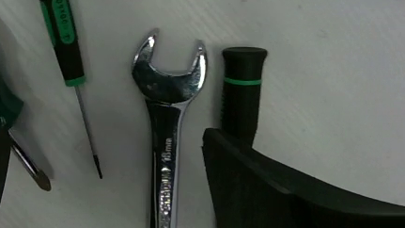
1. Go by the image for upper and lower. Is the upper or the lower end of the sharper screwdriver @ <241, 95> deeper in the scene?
The lower end
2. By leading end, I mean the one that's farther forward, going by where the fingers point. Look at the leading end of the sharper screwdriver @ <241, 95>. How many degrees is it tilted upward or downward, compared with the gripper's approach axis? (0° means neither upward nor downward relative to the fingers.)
57° upward
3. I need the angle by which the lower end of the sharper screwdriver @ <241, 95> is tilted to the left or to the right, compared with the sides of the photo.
4° to the left
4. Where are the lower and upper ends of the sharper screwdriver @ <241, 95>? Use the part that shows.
<238, 144> and <244, 47>
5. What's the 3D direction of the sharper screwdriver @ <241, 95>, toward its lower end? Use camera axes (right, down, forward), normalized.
(-0.04, 0.94, 0.34)
